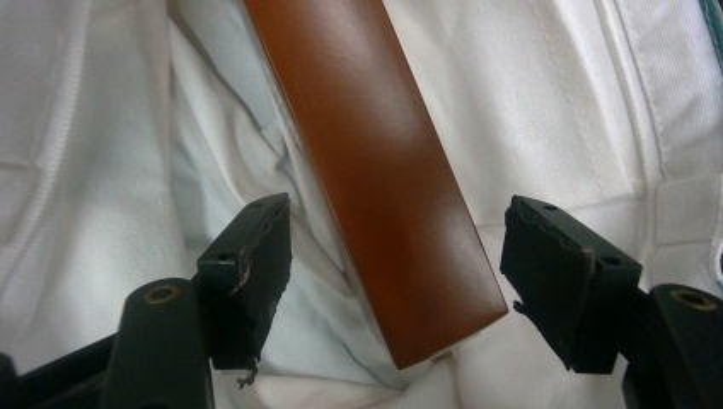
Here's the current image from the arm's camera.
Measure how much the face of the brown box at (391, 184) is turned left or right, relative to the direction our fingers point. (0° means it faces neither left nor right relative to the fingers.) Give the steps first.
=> Normal (right, down, forward): x=0.13, y=-0.04, z=-0.99
Fingers: x=-0.01, y=-0.30, z=0.96
Result: 7 deg right
